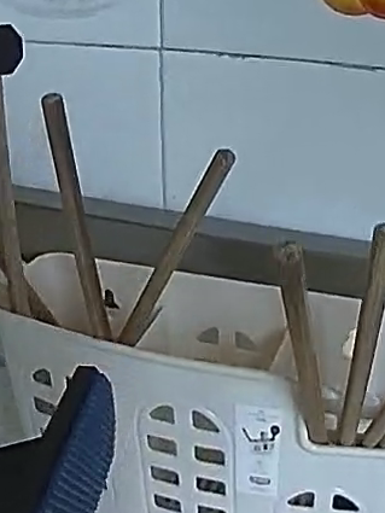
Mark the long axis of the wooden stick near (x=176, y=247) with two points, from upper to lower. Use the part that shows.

(x=228, y=149) and (x=125, y=344)

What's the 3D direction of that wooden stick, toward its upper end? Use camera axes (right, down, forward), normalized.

(0.40, -0.72, -0.56)

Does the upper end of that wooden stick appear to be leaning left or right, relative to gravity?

Right

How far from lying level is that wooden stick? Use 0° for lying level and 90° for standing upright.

63 degrees

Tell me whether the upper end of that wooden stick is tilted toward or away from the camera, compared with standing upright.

Toward the camera

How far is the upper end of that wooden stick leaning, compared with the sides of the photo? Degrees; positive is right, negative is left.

28

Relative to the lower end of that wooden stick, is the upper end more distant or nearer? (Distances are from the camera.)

Nearer

